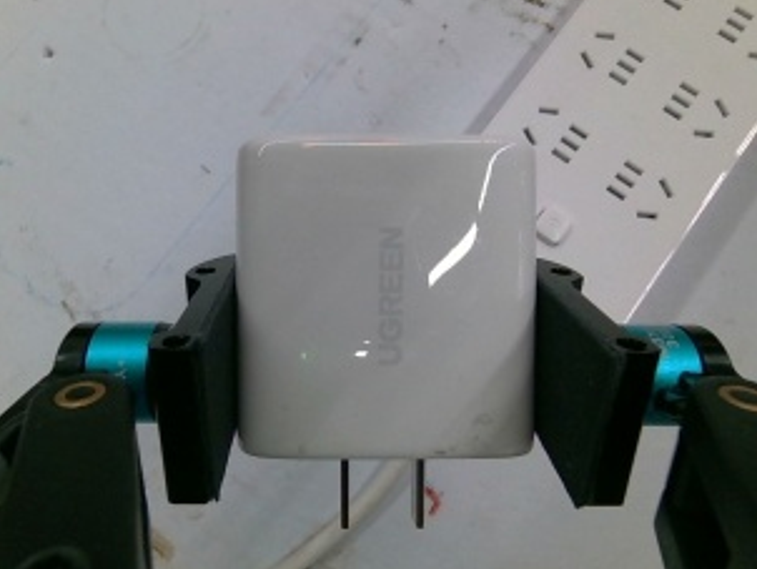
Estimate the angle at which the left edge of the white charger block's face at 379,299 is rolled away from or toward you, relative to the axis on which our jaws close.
0°
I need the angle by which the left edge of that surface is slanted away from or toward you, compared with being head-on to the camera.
5° toward
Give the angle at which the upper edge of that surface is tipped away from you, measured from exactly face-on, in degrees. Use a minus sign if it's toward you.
-4
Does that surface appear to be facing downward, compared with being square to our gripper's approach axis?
no
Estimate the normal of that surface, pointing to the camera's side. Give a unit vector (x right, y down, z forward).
x=0.08, y=0.04, z=-1.00
